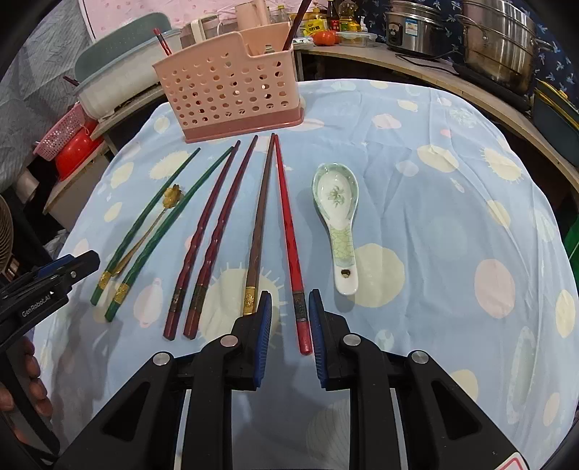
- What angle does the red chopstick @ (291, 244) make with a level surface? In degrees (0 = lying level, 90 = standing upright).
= 0 deg
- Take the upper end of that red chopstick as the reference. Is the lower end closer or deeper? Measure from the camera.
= closer
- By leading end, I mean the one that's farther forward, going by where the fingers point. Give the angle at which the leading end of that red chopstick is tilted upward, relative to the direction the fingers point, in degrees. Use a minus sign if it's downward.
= 41
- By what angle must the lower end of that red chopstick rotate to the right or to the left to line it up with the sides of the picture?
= turn it left by 8 deg
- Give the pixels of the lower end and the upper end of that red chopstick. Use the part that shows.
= (306, 354) and (276, 134)
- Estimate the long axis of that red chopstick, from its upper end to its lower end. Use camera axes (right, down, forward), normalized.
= x=0.11, y=0.80, z=-0.59
